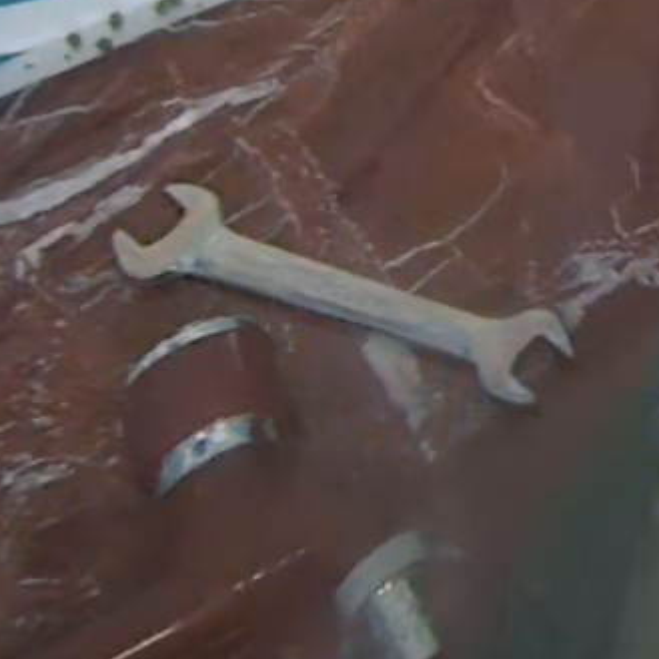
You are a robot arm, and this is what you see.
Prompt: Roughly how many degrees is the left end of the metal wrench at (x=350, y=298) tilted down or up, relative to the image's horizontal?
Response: 19° up

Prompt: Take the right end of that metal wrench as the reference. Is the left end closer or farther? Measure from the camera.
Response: farther

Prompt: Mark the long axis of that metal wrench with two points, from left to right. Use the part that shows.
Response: (x=122, y=218) and (x=564, y=372)

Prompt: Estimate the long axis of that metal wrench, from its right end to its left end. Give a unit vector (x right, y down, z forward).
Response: x=-0.83, y=-0.34, z=0.43

